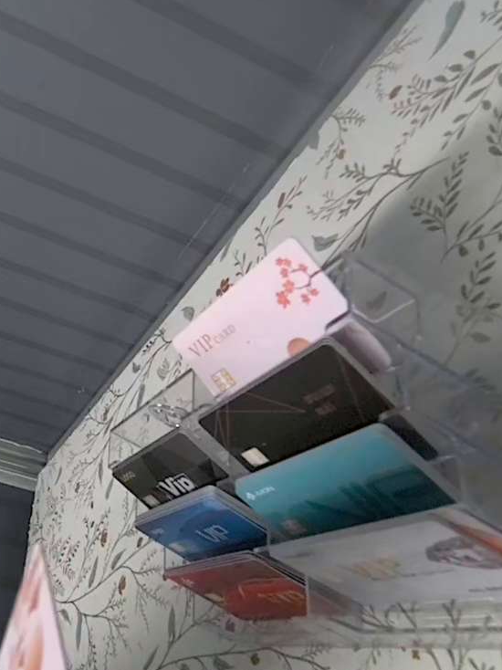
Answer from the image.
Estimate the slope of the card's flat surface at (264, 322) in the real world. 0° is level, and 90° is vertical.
53°
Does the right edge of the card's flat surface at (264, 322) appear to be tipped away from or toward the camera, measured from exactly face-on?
toward
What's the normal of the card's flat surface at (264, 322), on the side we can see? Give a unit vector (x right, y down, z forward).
[-0.52, 0.50, -0.69]
